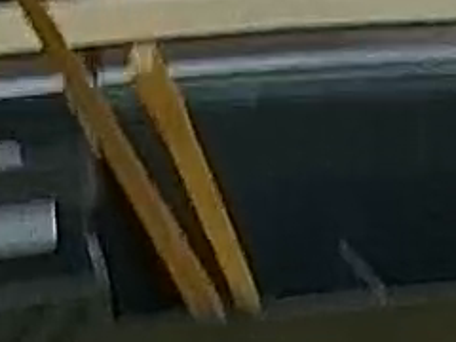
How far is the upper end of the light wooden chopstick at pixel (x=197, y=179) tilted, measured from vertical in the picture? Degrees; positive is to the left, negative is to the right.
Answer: 23
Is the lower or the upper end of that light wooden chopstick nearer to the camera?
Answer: The upper end
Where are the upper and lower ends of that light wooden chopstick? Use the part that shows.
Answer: (x=139, y=45) and (x=255, y=314)
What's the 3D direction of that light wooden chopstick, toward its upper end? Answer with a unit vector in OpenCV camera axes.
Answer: x=-0.28, y=-0.71, z=-0.65
